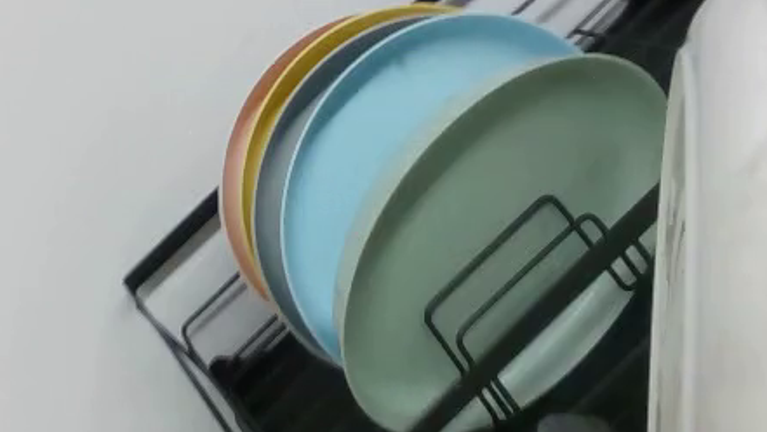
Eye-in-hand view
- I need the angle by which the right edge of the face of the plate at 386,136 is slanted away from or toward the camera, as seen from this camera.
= 22 degrees away
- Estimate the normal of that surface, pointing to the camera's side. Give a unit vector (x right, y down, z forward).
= x=0.36, y=0.07, z=-0.93
